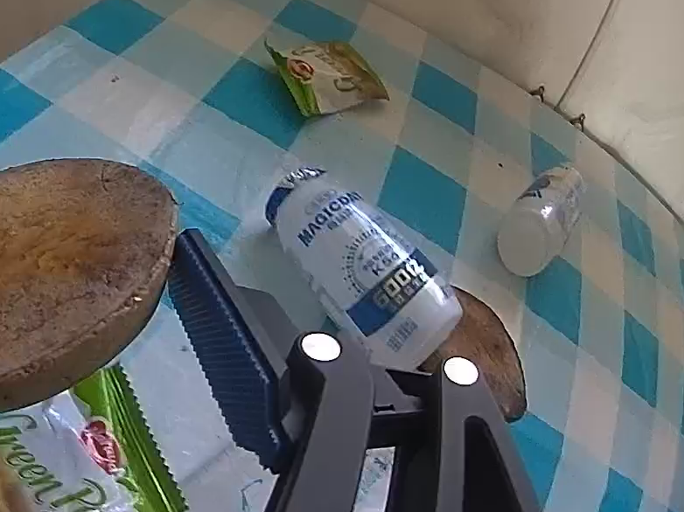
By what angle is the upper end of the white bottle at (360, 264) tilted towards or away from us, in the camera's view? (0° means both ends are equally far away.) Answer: 20 degrees away
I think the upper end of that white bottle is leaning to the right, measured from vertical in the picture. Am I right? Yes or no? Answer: No
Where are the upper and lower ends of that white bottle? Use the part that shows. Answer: (284, 178) and (430, 353)
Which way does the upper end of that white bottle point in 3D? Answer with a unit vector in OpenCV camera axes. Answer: x=-0.62, y=-0.69, z=0.37
